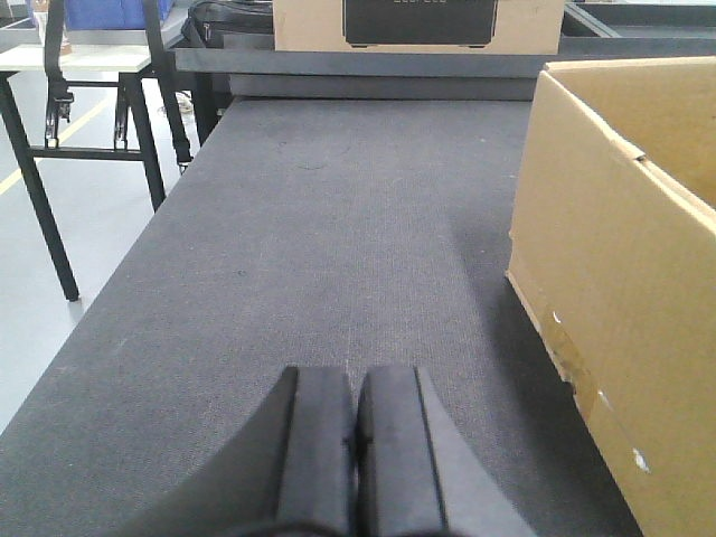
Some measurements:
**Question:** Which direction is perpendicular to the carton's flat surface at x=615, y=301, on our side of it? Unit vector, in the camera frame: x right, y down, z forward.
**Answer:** [-1.00, 0.07, -0.04]

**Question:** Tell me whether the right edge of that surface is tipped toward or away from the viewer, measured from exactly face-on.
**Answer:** toward

